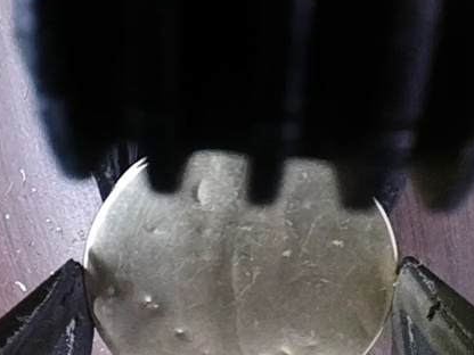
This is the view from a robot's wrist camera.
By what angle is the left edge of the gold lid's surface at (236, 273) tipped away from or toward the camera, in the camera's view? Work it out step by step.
Normal (right, down, forward): x=0.03, y=0.09, z=-1.00
Result: toward the camera by 2°
